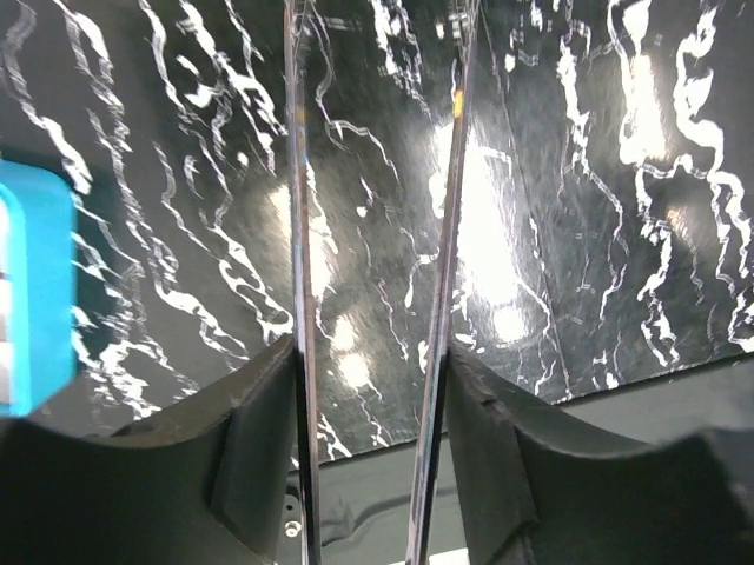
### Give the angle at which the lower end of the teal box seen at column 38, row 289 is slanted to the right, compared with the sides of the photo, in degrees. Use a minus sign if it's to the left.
0

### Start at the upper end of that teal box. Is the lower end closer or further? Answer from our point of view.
Further

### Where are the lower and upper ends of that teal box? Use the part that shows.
column 37, row 414 and column 39, row 165

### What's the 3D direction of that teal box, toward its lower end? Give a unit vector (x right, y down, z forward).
x=-0.25, y=0.91, z=0.32

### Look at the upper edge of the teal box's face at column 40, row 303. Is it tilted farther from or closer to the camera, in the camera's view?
Closer

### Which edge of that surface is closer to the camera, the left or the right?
Left

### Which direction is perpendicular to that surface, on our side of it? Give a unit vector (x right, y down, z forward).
x=0.97, y=0.24, z=0.04

